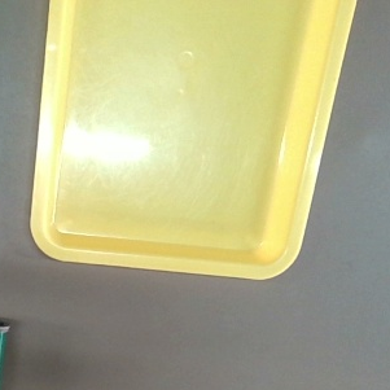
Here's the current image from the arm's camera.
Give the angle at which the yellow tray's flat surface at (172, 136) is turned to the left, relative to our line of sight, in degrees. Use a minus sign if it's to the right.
-16

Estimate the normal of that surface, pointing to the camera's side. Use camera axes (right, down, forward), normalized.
x=0.31, y=0.02, z=-0.95

